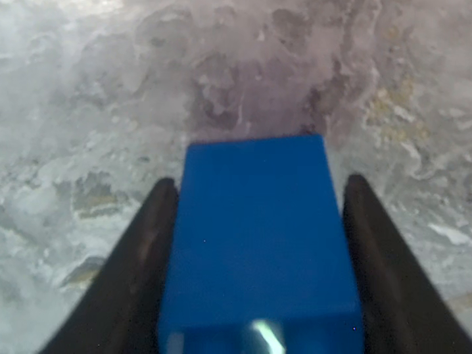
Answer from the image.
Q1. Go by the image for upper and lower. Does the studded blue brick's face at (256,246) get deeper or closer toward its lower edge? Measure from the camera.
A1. closer

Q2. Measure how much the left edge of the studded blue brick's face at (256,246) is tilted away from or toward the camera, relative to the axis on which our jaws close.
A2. 2° away

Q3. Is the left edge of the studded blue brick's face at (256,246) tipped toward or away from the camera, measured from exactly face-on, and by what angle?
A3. 3° away

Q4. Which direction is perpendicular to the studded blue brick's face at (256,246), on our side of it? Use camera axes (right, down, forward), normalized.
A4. x=-0.05, y=-0.75, z=-0.66

